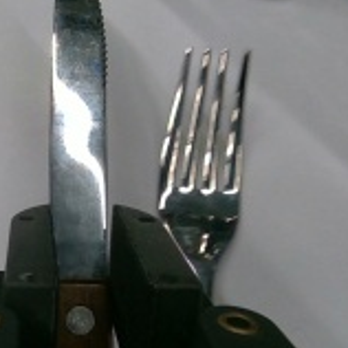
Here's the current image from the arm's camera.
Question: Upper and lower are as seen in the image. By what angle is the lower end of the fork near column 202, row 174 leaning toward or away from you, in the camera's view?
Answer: Toward me by 31 deg

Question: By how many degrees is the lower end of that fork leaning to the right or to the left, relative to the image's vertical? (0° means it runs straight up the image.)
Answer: 0 deg

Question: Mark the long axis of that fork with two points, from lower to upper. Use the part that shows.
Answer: column 201, row 295 and column 203, row 48

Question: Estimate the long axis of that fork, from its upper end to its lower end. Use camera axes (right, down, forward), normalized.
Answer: [-0.02, 0.87, -0.49]

